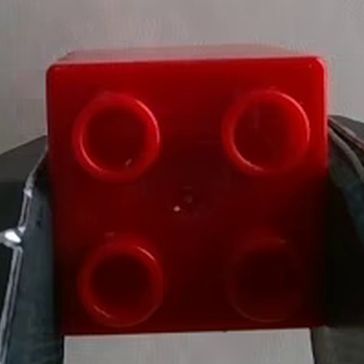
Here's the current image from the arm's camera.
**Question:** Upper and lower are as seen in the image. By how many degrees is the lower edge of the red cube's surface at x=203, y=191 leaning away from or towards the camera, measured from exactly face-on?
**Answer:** Away from the camera by 12°.

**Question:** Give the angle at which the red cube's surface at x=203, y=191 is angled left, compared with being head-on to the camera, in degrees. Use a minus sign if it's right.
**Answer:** -5

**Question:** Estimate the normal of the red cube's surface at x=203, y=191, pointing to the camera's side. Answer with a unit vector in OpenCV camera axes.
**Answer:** x=0.06, y=0.20, z=-0.98

